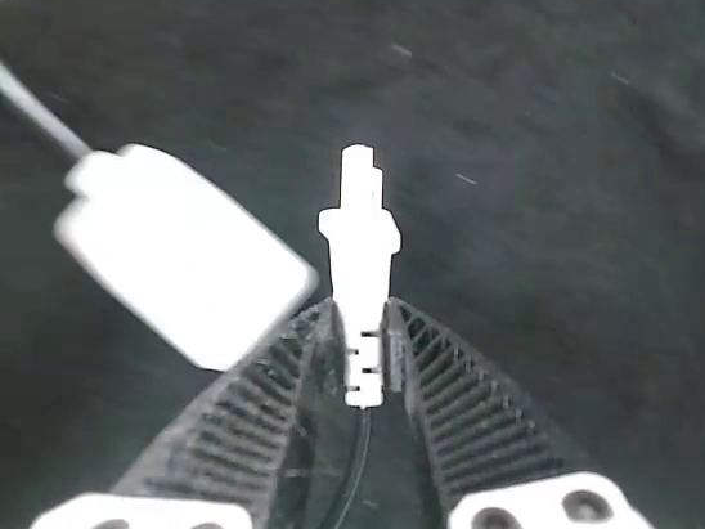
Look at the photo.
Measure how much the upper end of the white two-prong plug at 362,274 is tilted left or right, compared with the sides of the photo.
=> 0°.
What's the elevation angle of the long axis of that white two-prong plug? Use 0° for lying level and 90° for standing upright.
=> 21°.
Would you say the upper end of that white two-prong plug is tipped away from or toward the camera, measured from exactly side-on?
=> Toward.
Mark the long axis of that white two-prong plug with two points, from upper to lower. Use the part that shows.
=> 362,144 and 362,408
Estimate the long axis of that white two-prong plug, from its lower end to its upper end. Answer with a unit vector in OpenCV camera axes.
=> [-0.01, -0.92, -0.38]
